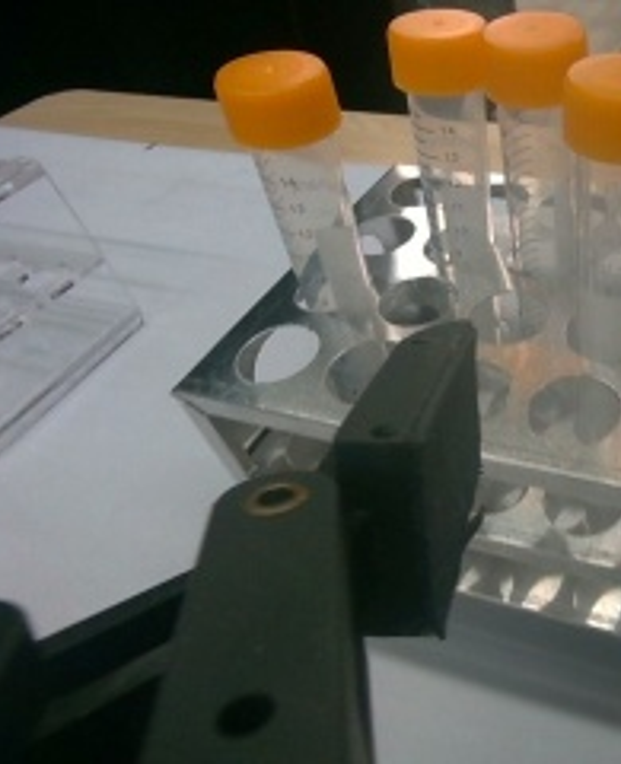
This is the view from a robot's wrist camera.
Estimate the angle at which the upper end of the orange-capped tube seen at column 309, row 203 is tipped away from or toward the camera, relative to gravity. 6° toward
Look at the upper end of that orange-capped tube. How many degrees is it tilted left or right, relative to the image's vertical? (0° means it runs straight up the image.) 17° left
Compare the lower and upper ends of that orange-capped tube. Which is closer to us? Upper
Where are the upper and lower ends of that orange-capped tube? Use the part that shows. column 263, row 52 and column 351, row 336
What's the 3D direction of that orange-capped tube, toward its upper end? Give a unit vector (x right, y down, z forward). (-0.25, -0.66, -0.71)
